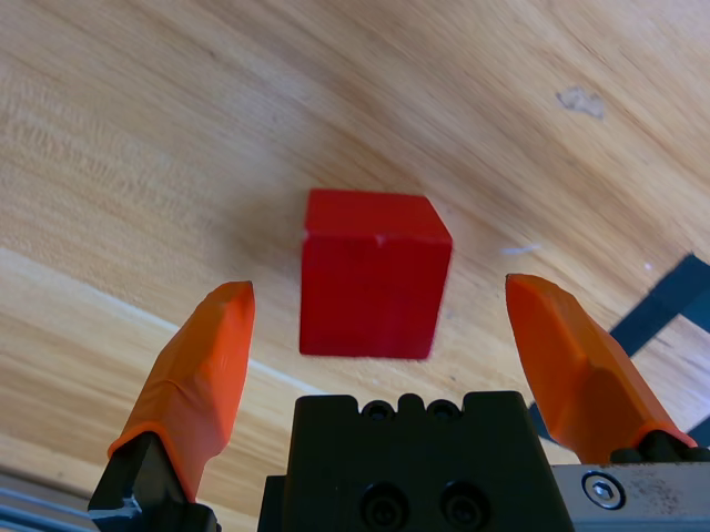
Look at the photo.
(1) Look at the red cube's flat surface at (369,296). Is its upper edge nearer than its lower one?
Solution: yes
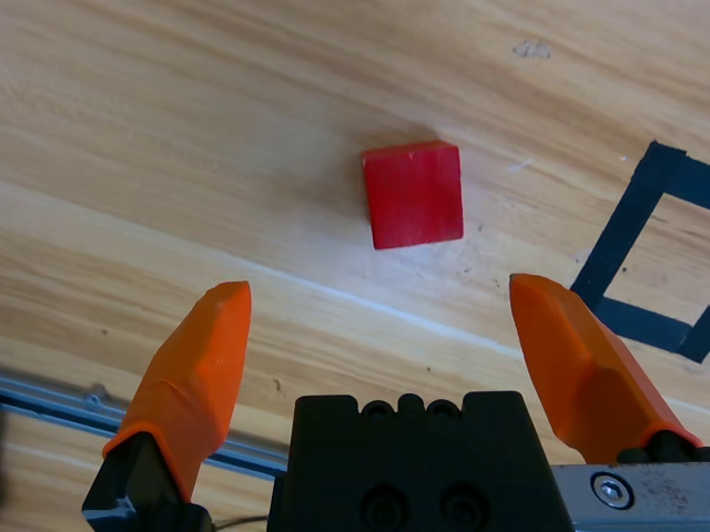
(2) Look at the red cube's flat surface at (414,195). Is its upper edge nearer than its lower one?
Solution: yes
